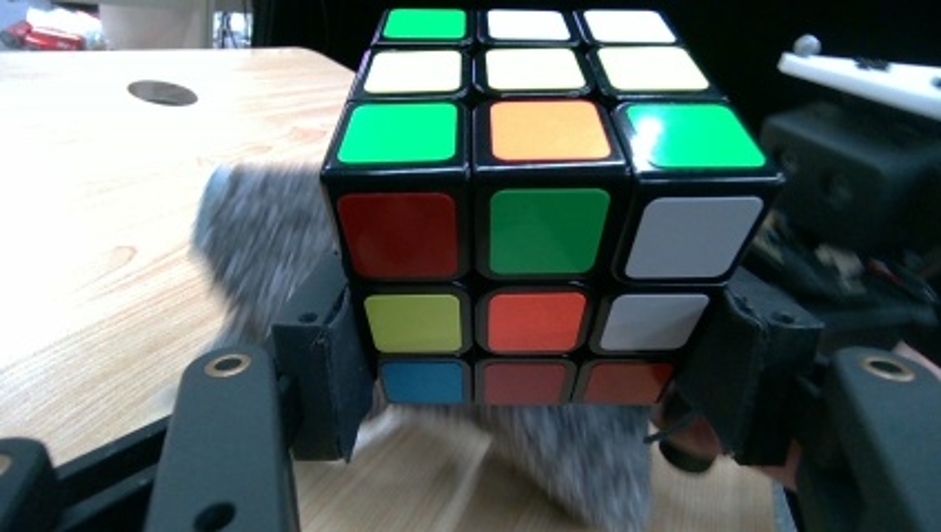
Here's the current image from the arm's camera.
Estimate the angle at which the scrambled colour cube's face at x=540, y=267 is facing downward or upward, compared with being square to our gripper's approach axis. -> 26° downward
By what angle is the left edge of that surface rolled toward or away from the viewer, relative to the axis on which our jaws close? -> 1° away from the viewer
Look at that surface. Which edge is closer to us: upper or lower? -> The upper edge
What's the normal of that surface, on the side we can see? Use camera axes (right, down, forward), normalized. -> (-0.02, 0.68, -0.73)
